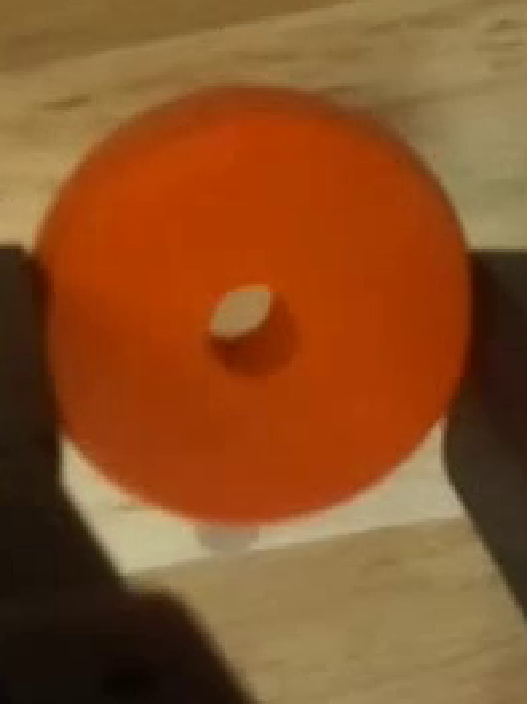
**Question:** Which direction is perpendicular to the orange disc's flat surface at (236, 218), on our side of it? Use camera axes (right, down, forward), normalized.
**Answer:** (0.16, 0.23, -0.96)

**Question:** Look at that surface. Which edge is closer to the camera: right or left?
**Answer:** the left edge

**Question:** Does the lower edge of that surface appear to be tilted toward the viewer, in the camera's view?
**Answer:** no

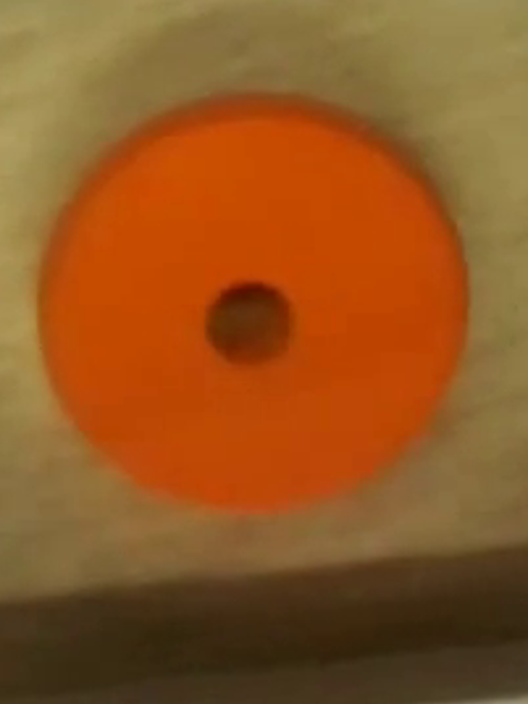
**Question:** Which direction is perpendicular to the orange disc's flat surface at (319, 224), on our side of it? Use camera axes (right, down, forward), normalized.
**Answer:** (0.09, 0.29, -0.95)

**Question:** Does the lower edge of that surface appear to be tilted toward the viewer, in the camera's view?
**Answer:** no

